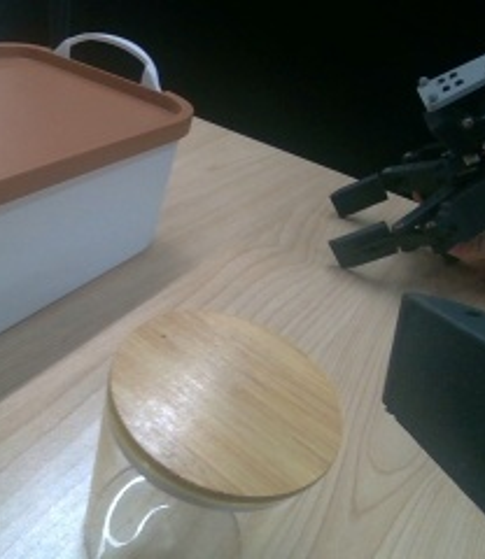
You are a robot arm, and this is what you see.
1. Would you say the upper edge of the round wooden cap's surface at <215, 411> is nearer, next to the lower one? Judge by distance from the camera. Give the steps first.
Normal (right, down, forward): [0.26, -0.79, -0.55]
Result: No
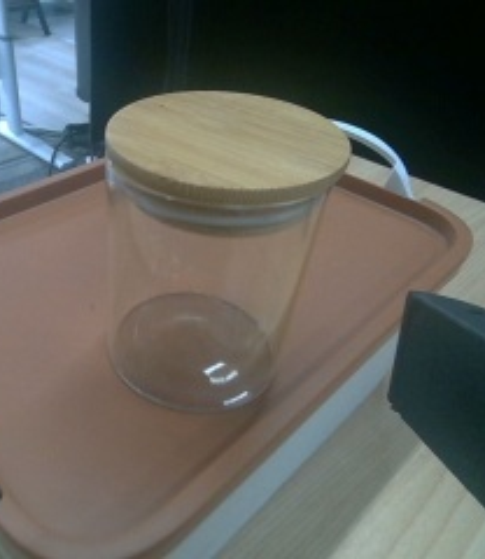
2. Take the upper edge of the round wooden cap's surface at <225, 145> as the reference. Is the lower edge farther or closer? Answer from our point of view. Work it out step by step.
Normal (right, down, forward): [0.15, -0.78, -0.61]
Result: Closer
